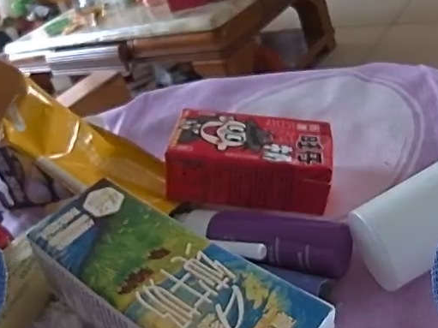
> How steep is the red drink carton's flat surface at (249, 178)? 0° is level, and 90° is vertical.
79°.
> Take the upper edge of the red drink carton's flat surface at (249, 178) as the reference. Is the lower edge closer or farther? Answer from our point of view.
Farther.
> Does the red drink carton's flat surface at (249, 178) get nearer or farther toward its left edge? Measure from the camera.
Farther.
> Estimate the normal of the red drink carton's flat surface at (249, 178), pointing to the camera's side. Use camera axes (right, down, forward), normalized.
x=-0.22, y=0.40, z=-0.89
